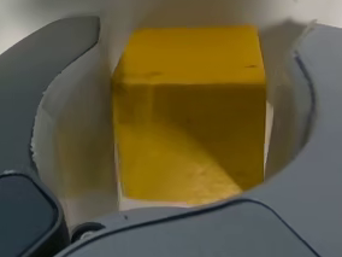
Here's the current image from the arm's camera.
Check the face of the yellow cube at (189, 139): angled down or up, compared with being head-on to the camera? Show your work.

Normal (right, down, forward): [-0.05, 0.42, -0.91]
Result: down

